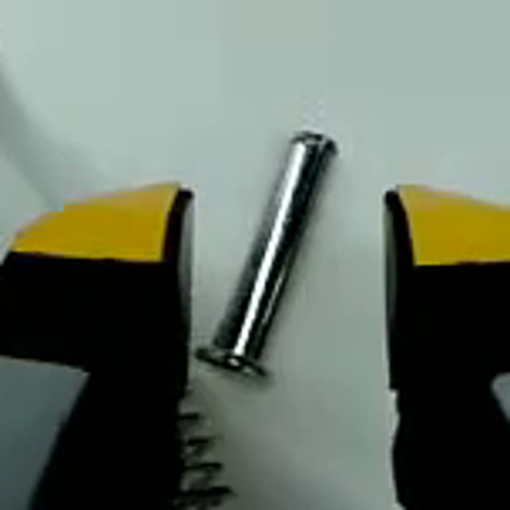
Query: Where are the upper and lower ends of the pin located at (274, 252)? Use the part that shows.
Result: (314, 132) and (232, 371)
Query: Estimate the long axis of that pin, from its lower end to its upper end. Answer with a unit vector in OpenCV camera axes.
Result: (0.32, -0.94, 0.16)
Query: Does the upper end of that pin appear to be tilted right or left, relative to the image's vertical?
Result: Right.
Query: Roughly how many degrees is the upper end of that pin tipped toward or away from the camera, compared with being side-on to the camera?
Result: 10 degrees away from the camera.
